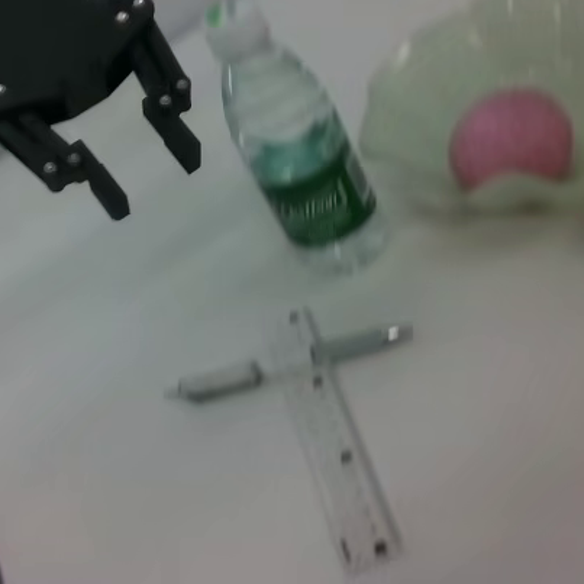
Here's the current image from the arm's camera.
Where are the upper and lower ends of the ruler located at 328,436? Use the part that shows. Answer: 283,315 and 376,567
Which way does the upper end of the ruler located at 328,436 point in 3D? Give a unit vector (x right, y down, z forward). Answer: (-0.23, -0.60, 0.77)
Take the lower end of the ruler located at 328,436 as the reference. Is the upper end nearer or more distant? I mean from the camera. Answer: more distant
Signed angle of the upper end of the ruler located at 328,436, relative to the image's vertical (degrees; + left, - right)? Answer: 20
